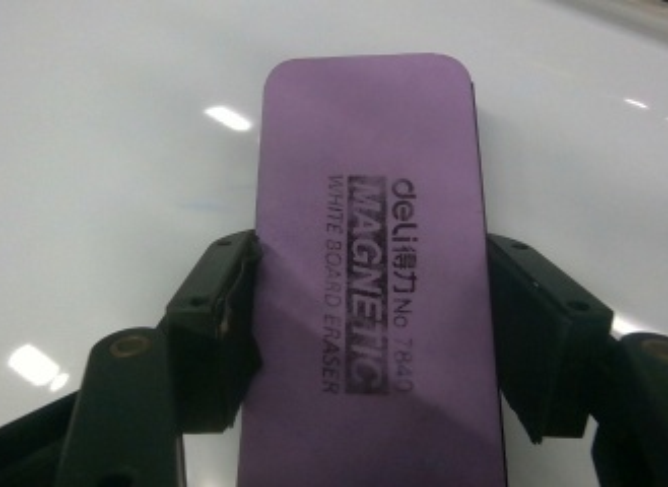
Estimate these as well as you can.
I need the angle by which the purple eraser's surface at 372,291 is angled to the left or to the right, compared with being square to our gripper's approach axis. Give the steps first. Normal (right, down, forward): [-0.07, -0.21, -0.98]
Fingers: [-0.03, -0.31, 0.95]
Result: Left by 7 degrees.
